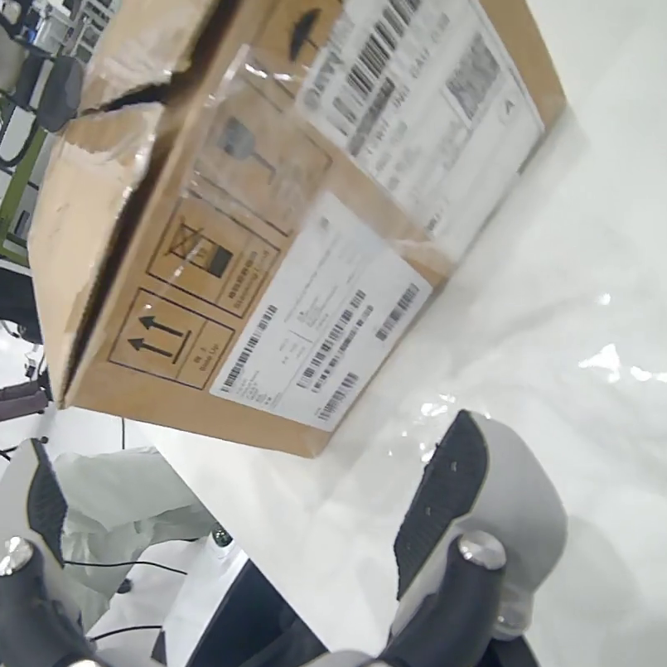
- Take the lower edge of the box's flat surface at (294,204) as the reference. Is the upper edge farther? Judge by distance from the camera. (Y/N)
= N
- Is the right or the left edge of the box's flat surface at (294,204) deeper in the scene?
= right
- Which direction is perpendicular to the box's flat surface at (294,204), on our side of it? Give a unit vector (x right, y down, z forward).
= [0.56, 0.42, -0.71]
